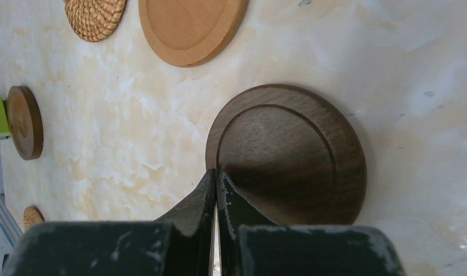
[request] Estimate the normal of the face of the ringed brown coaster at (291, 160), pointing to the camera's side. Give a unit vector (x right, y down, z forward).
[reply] [-0.58, 0.12, -0.81]
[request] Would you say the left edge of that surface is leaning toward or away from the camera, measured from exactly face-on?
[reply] away
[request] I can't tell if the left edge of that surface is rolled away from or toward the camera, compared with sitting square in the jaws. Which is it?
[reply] away
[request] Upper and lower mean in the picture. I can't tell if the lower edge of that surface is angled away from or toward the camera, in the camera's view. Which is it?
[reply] away
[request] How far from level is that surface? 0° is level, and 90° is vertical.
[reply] 1°
